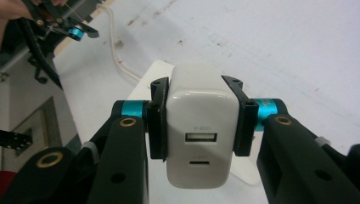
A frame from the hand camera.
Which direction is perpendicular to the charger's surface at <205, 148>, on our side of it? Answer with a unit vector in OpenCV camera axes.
(-0.01, 0.37, -0.93)
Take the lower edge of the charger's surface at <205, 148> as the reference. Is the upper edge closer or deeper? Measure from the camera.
Closer.
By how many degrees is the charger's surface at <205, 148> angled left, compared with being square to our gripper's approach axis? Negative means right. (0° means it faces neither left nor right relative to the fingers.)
1
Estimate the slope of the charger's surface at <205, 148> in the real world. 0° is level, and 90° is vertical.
52°.
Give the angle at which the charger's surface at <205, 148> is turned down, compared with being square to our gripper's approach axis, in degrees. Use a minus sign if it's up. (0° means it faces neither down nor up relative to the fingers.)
4
